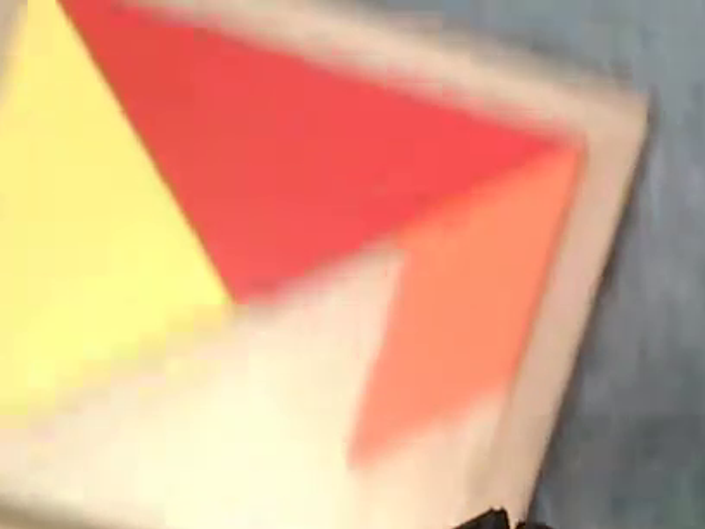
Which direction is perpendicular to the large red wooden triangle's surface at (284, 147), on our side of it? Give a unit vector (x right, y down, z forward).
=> (-0.21, -0.12, -0.97)
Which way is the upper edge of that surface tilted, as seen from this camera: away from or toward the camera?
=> Away
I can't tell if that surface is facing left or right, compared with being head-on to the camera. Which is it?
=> Left
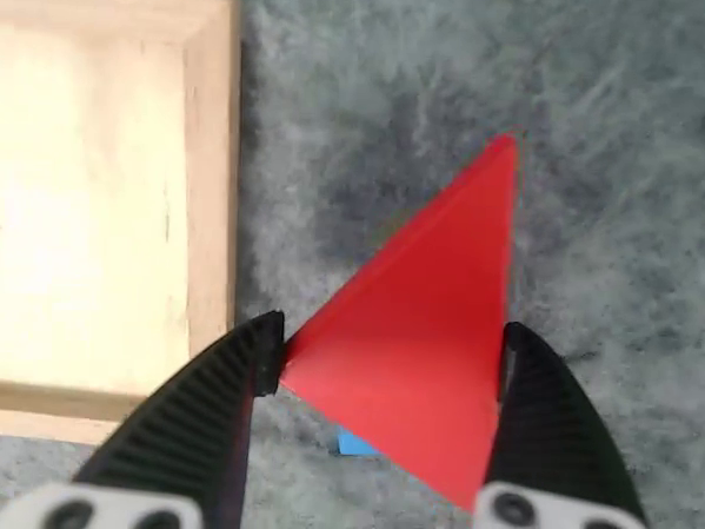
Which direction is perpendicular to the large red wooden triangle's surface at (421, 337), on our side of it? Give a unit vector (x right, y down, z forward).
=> (0.06, 0.41, -0.91)
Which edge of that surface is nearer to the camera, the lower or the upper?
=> Upper
